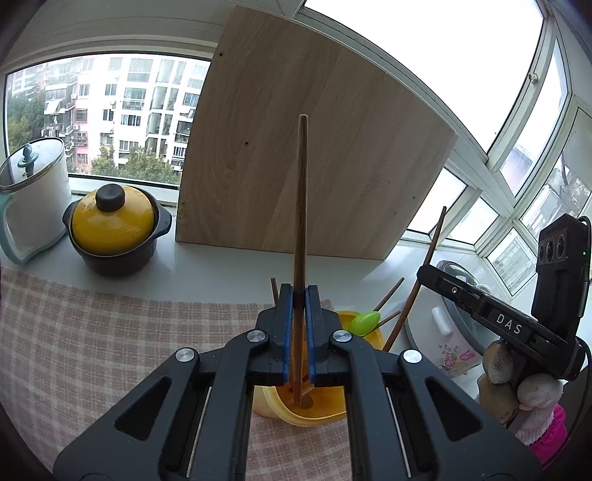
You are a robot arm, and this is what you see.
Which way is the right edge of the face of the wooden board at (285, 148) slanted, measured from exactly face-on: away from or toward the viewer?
Away
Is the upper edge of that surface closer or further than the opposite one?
Closer
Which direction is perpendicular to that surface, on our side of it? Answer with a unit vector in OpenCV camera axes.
[0.30, 0.63, -0.72]
